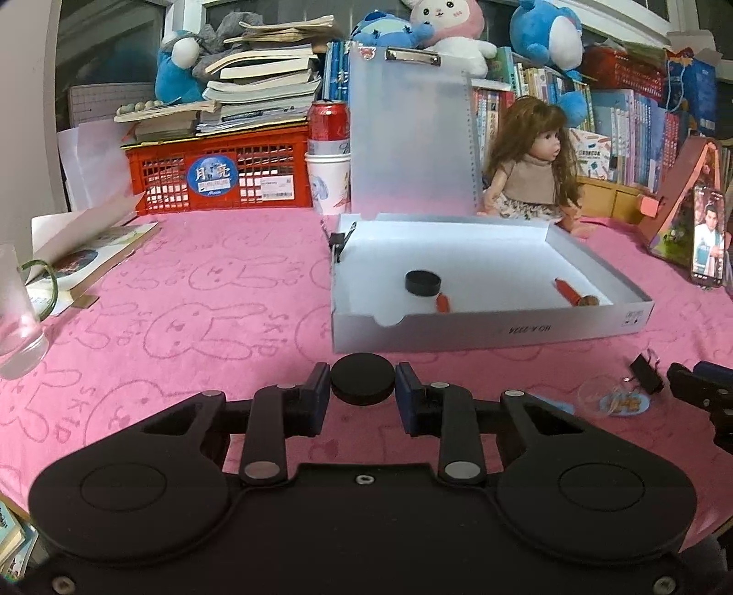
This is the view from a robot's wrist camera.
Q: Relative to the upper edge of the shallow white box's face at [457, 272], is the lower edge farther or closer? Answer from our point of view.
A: Closer.
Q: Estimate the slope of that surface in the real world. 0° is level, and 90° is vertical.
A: 1 deg.
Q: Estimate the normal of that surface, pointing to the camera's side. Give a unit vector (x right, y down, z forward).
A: (0.02, -0.85, -0.53)
